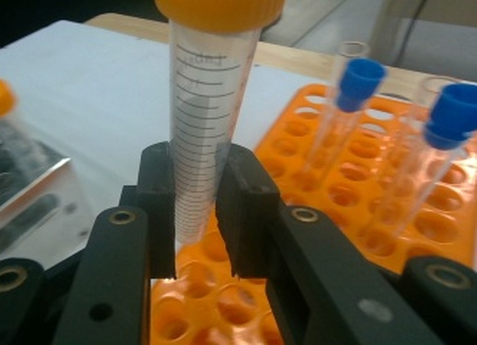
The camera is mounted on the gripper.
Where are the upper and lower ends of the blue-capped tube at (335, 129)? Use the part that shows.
(371, 60) and (303, 190)

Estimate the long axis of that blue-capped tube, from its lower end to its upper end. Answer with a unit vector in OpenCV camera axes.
x=0.06, y=-0.51, z=-0.86

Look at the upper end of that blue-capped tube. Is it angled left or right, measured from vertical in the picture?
Right

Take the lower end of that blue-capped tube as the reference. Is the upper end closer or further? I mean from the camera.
Closer

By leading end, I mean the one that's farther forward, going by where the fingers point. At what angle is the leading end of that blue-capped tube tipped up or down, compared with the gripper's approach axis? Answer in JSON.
{"direction": "down", "degrees": 49}

